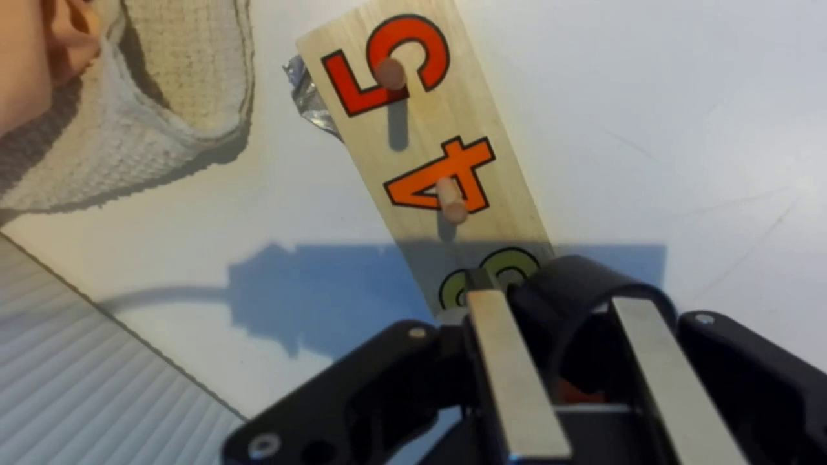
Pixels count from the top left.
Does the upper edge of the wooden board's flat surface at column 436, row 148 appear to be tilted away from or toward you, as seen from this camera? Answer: Toward.
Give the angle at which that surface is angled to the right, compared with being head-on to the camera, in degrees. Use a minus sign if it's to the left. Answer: 3
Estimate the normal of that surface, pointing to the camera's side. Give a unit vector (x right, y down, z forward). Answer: [0.00, 0.32, -0.95]
